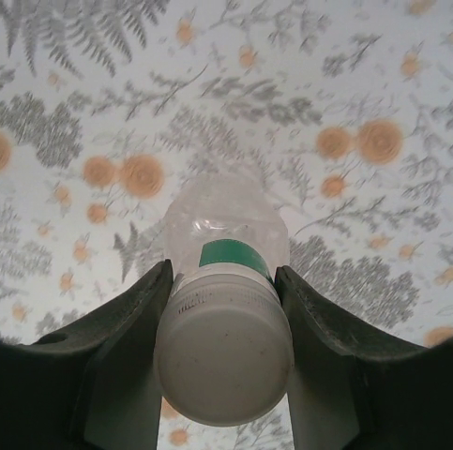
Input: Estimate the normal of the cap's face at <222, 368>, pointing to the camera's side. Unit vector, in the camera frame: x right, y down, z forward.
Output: [0.00, 0.16, -0.99]
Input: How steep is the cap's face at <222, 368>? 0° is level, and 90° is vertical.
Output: 4 degrees
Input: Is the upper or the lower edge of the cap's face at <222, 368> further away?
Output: the lower edge
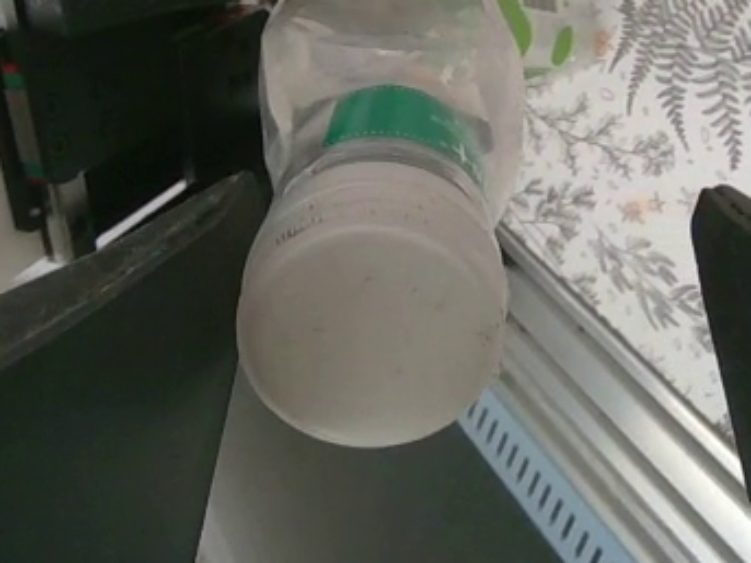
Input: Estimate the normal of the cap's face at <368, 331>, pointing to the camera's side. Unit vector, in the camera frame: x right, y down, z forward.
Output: [-0.06, 0.46, -0.89]
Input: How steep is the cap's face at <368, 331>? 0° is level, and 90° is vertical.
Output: 56 degrees
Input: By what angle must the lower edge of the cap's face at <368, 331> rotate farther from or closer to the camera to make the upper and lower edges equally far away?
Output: turn it 31 degrees closer to the camera
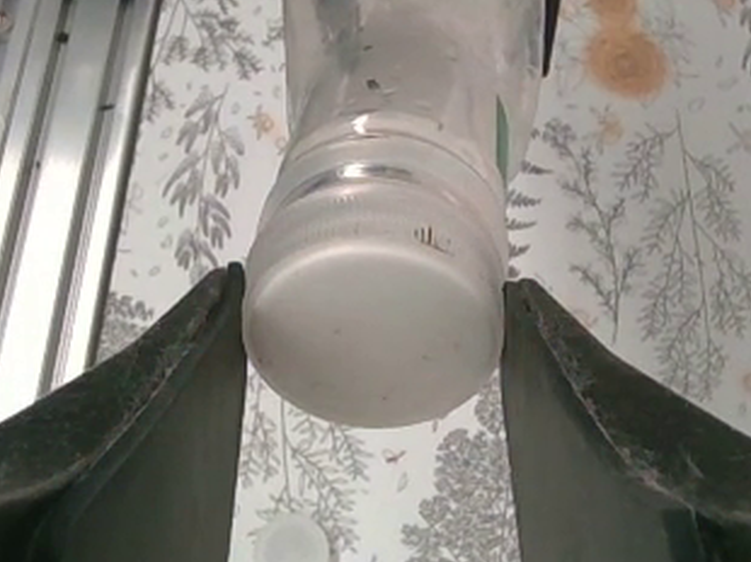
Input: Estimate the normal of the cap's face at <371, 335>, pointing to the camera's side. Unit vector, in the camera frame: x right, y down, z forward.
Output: [-0.01, 0.62, -0.78]
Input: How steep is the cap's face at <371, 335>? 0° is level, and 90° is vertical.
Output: 57 degrees
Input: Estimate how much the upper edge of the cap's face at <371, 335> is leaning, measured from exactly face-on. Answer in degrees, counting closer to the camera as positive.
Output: 42
